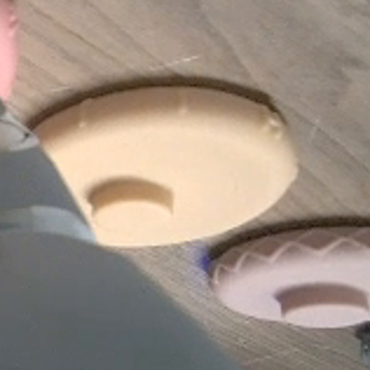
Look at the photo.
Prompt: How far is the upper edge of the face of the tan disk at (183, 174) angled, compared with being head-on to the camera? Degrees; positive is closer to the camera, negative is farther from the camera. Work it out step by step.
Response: Normal (right, down, forward): [0.10, 0.83, -0.55]
Result: 56

